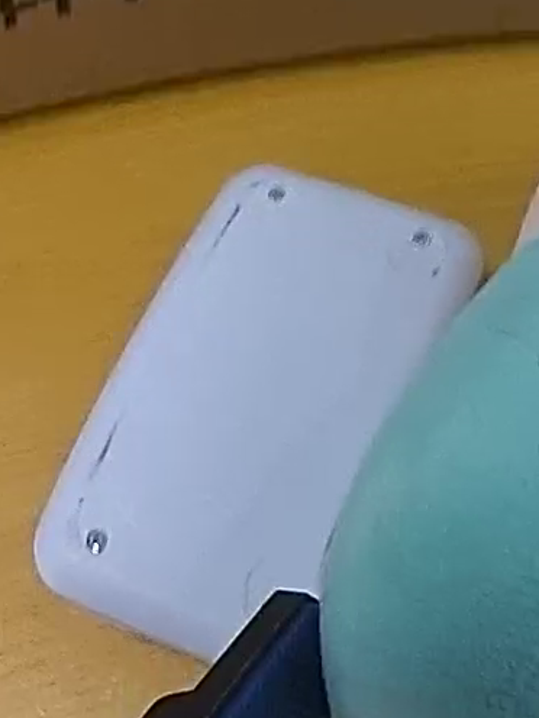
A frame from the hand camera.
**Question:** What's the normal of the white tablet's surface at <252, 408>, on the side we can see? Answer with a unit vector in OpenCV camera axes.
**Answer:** (-0.10, -0.54, -0.83)

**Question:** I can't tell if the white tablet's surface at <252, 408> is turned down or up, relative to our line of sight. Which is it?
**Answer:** Up.

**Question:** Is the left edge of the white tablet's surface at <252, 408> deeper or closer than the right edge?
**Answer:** Deeper.

